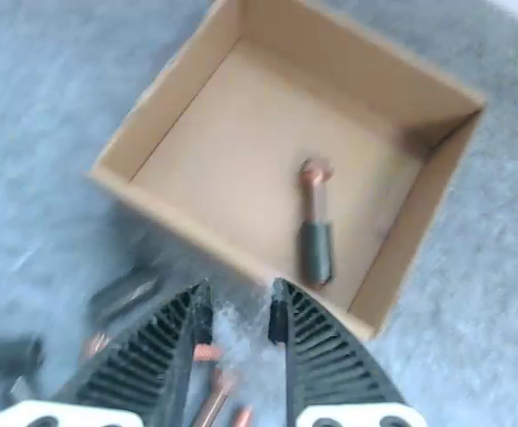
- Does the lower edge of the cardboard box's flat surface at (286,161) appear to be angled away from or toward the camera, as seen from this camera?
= toward the camera
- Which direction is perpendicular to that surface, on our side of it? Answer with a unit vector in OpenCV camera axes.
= [0.12, -0.27, -0.95]
